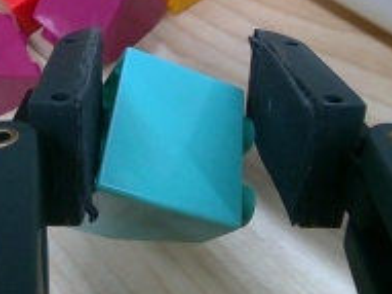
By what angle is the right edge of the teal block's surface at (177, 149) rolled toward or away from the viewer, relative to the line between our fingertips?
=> away from the viewer by 14°
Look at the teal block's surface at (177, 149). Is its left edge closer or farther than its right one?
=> closer
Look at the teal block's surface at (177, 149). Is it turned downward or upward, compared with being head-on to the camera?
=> upward
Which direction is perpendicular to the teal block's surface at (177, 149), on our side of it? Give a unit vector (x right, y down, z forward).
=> (0.34, -0.42, -0.84)
